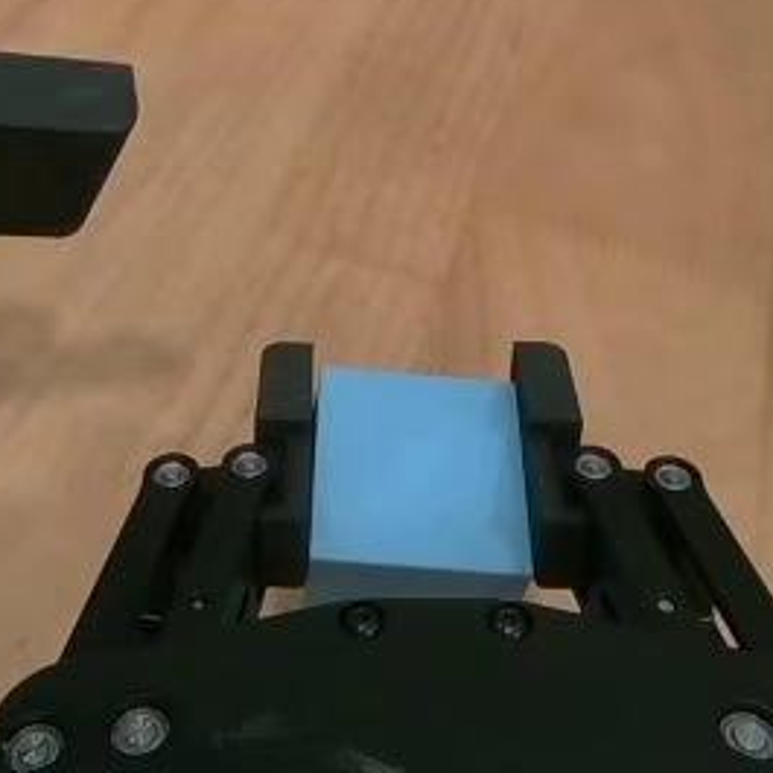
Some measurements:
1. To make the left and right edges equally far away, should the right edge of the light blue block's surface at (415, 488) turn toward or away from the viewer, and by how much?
Turn it 9° toward the viewer
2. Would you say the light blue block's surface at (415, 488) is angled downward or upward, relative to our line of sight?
Upward
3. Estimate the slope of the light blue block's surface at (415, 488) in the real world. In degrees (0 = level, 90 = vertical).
6°
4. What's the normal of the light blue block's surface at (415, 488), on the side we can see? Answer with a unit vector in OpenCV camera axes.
(0.11, -0.51, -0.86)
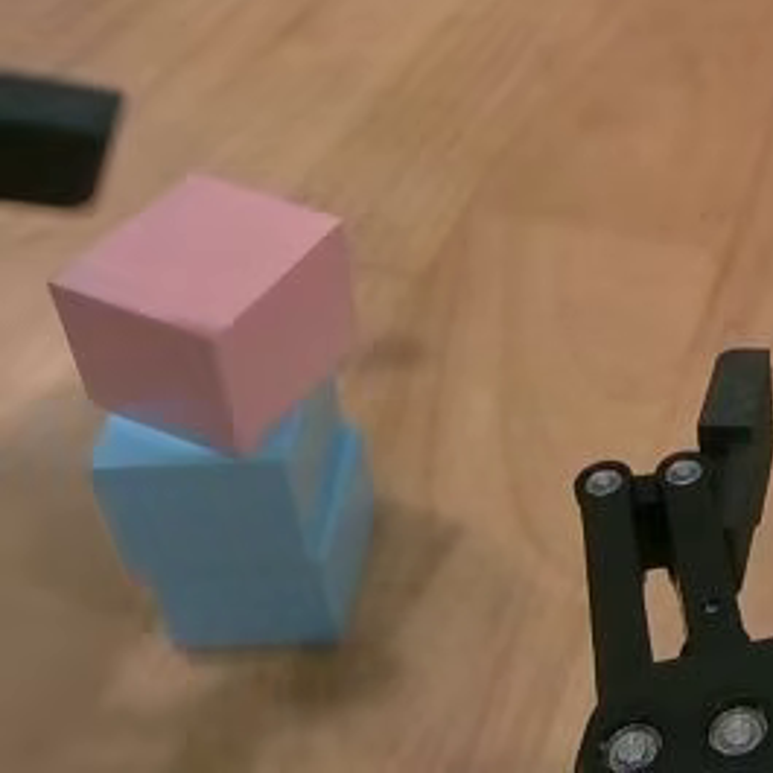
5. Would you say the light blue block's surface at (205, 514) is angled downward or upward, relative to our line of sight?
Downward
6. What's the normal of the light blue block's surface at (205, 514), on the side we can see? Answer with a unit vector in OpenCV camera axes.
(-0.14, 0.77, -0.63)
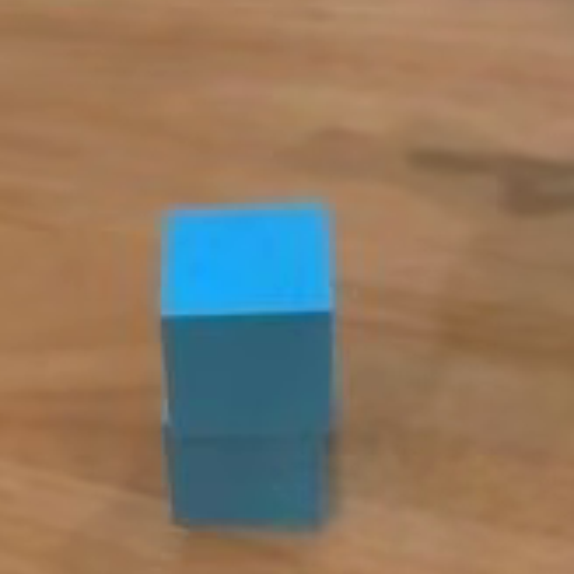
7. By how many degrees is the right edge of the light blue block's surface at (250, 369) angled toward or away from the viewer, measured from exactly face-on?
2° toward the viewer
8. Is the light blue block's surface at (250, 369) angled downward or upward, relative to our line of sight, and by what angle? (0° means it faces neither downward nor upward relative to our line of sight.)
47° downward
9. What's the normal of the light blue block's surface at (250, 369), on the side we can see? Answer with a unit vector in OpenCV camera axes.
(-0.01, 0.69, -0.73)
